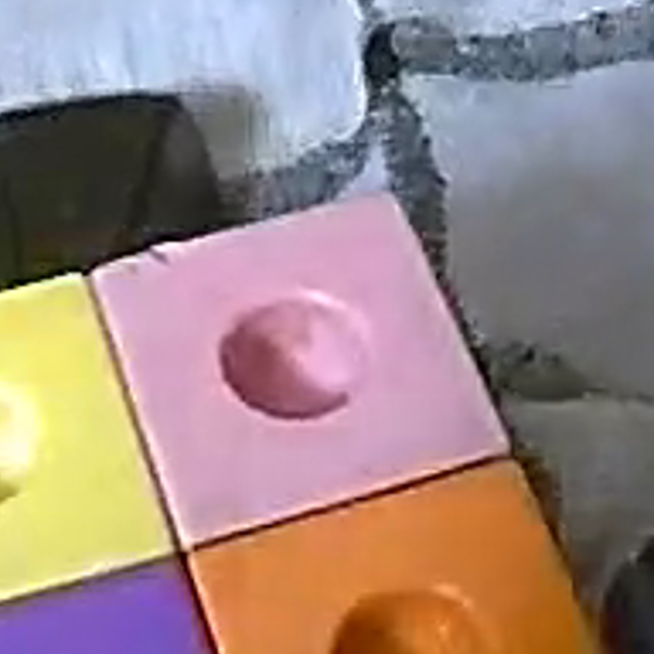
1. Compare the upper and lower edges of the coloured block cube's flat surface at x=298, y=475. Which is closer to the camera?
lower
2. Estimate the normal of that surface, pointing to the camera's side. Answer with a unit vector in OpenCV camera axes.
[0.00, -0.51, -0.86]
